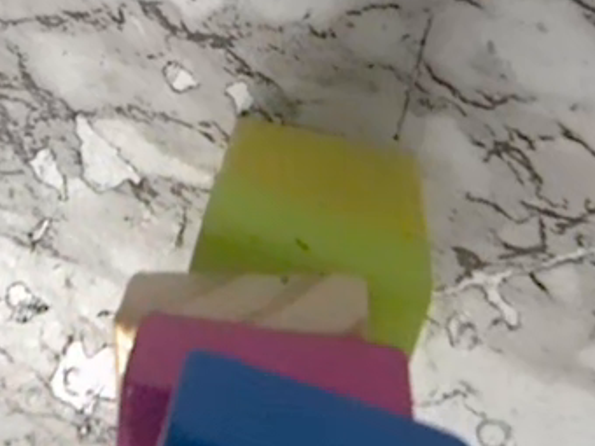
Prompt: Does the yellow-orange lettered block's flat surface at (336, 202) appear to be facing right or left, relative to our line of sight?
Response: Right

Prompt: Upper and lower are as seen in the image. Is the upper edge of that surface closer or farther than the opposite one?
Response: Farther

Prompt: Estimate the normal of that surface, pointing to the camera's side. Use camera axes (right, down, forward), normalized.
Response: (0.24, -0.90, -0.37)

